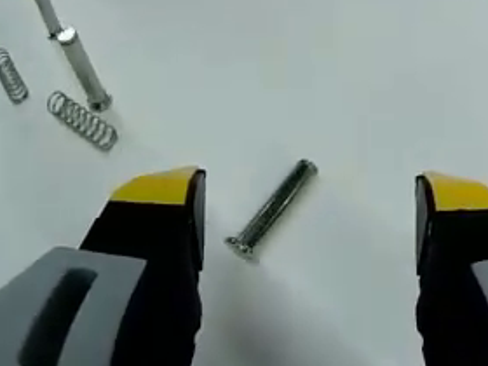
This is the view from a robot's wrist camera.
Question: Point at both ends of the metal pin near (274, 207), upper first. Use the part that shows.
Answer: (310, 161) and (237, 253)

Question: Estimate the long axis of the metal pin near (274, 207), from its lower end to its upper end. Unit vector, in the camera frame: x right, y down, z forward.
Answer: [0.62, -0.74, 0.26]

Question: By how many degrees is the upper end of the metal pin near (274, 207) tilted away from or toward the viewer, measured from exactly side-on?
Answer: away by 15°

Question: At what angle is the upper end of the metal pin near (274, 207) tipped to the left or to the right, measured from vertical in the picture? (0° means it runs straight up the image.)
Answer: right by 39°

